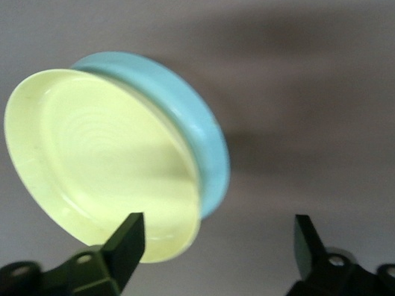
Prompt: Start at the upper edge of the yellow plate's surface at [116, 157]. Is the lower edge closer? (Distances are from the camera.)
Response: No

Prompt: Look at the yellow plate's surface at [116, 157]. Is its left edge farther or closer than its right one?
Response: Farther

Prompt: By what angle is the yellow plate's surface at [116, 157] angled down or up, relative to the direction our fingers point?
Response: 16° down

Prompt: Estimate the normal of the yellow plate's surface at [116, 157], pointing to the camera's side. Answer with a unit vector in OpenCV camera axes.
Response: x=-0.42, y=0.45, z=-0.79

